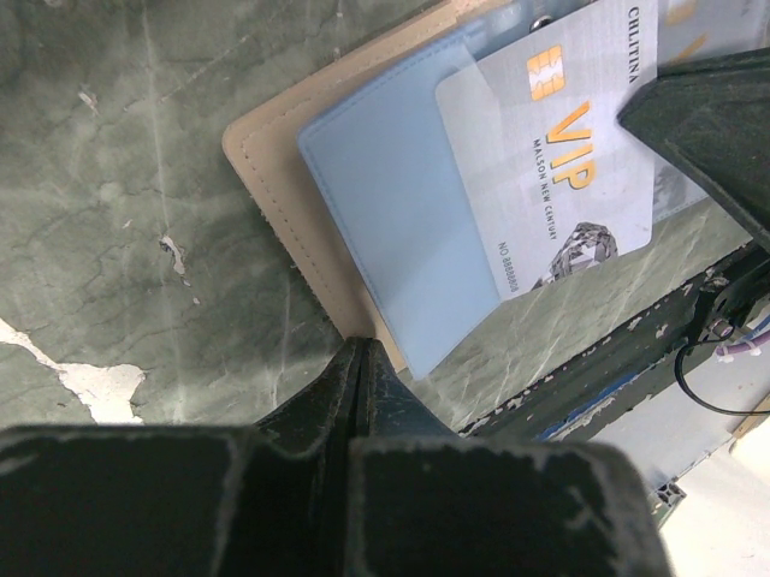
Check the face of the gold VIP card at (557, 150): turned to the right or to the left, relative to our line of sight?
right

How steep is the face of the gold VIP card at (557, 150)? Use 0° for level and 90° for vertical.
18 degrees

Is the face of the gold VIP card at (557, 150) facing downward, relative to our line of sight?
yes

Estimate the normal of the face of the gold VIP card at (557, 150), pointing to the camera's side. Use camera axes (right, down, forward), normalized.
[0.20, 0.68, -0.71]

